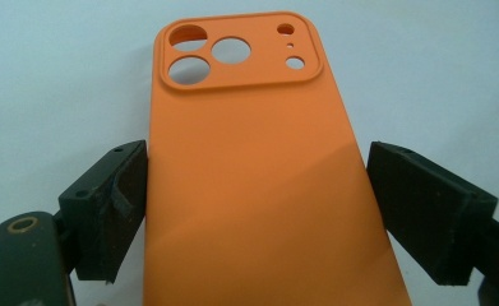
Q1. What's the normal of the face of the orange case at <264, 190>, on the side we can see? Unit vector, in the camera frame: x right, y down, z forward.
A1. x=0.07, y=-0.40, z=-0.91

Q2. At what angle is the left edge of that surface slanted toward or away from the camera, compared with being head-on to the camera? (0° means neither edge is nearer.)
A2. 8 degrees toward

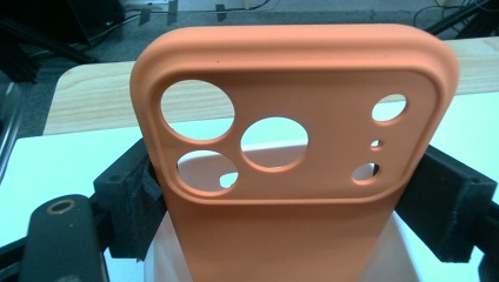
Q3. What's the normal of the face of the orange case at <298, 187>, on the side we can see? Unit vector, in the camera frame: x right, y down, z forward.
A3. x=0.00, y=0.55, z=-0.83

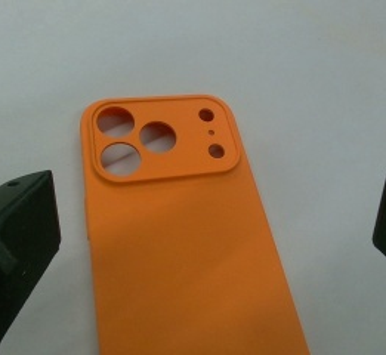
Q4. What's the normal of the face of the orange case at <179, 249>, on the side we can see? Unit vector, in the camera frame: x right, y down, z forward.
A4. x=0.18, y=-0.45, z=-0.88

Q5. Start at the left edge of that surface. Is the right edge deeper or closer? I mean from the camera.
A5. deeper

